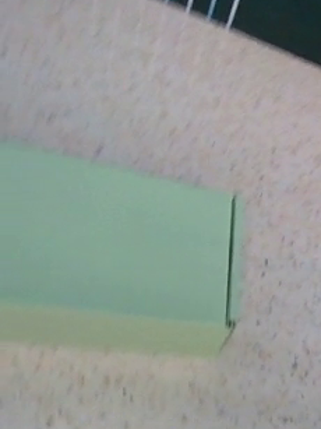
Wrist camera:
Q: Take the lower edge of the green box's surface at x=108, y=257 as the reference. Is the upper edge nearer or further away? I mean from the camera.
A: Further away
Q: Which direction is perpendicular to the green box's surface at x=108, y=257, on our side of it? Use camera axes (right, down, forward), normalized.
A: (0.18, -0.59, -0.78)
